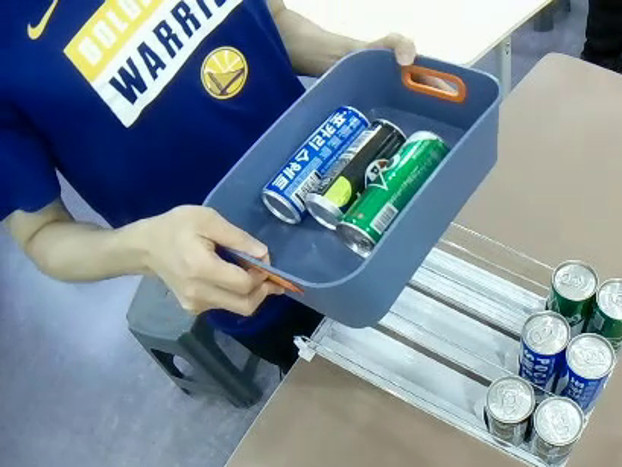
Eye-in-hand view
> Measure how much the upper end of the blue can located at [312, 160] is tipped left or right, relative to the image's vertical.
right by 40°
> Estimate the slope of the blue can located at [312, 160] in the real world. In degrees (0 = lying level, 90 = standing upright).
4°
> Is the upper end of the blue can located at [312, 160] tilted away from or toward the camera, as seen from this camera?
away
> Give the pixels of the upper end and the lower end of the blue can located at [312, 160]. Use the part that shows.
[356, 109] and [270, 213]
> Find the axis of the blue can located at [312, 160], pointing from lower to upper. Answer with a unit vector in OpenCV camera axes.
[0.57, -0.77, 0.27]
